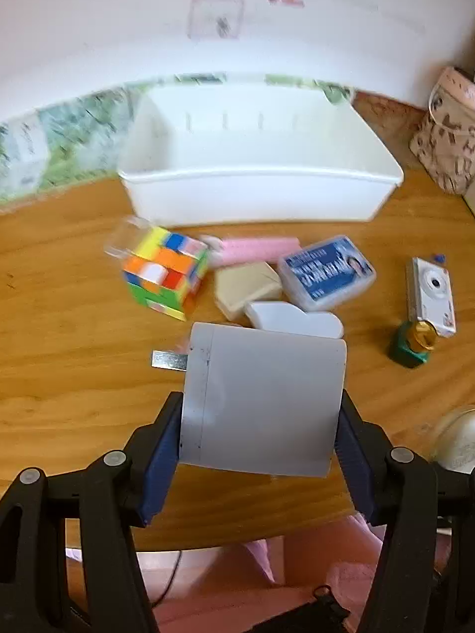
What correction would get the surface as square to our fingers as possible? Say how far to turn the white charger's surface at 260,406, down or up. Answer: Turn it 20 degrees down
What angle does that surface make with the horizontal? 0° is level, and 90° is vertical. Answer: 21 degrees
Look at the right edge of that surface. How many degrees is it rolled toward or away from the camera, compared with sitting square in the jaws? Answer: 2 degrees away
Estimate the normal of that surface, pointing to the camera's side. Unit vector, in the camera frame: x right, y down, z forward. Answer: [-0.02, -0.09, -1.00]
